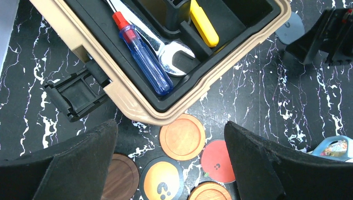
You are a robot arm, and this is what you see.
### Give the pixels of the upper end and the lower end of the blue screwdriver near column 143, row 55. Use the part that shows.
column 115, row 12 and column 168, row 93

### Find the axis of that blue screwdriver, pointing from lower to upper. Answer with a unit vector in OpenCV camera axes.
x=-0.55, y=-0.83, z=0.08

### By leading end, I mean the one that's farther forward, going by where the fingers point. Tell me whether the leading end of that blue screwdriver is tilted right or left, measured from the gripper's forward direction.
Left.

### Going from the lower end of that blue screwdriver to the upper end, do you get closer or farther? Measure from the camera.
Farther.

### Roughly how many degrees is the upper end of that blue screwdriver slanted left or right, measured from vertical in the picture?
Left by 33 degrees.

